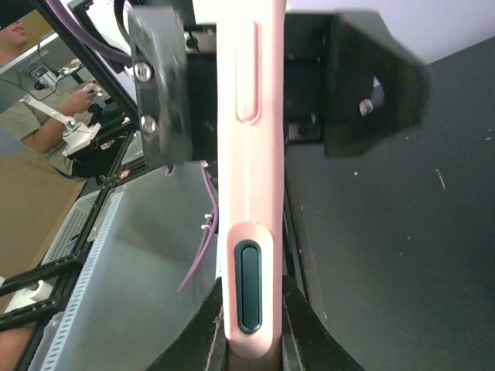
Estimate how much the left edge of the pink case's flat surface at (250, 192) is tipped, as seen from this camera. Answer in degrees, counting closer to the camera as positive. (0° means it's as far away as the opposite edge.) -2
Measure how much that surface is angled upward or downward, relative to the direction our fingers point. up by 21 degrees
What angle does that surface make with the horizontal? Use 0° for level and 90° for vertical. 56 degrees
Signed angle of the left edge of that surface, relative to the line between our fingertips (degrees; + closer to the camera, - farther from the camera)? -1
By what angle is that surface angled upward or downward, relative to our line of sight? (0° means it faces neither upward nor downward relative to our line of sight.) down by 6 degrees
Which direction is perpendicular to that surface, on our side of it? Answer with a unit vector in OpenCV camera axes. [-0.04, 0.09, -1.00]
